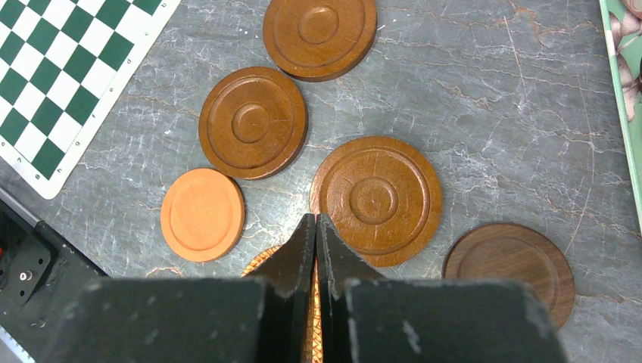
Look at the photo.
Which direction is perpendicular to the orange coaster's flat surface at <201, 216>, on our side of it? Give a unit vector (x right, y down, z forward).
(-0.23, -0.11, -0.97)
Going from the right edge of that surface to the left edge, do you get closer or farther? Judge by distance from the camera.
farther
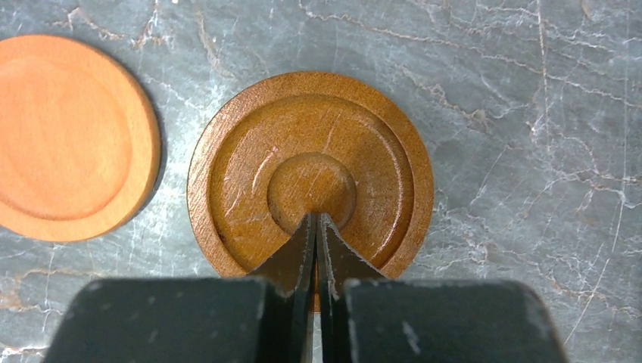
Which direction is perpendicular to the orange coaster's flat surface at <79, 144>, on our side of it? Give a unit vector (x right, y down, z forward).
(0.02, 0.14, -0.99)
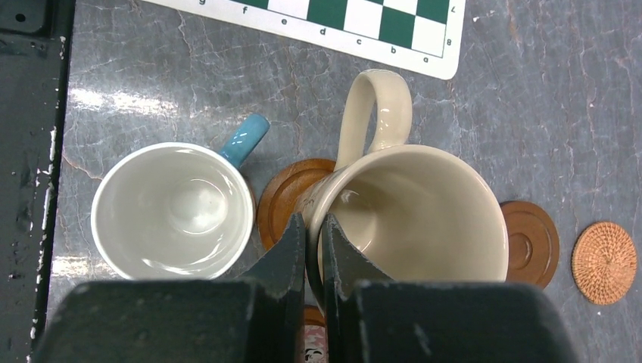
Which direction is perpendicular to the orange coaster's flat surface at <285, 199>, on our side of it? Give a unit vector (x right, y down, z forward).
(0.23, 0.00, -0.97)
